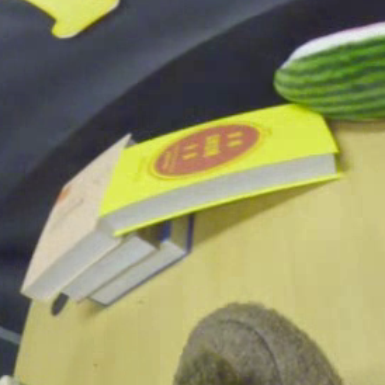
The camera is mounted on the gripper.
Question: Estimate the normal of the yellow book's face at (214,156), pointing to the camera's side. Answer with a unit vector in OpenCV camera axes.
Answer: x=-0.37, y=-0.78, z=-0.51

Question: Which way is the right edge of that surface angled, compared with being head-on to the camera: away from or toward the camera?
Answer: Toward.

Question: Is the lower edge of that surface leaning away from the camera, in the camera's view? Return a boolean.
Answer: False

